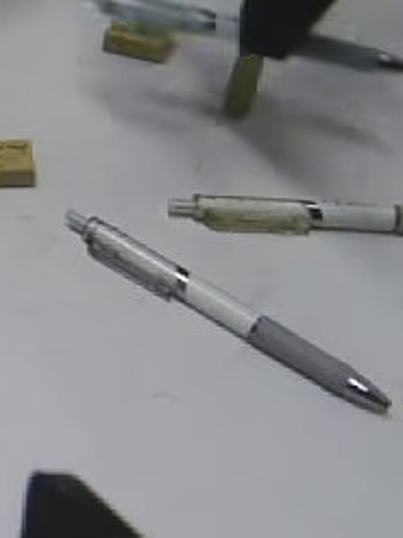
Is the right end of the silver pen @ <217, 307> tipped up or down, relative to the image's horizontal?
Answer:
Down.
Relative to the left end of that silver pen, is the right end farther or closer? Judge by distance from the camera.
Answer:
Closer.
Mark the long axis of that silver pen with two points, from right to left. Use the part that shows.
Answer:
<389, 406> and <64, 218>
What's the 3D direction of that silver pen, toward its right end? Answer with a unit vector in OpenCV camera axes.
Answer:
(0.83, 0.50, -0.26)
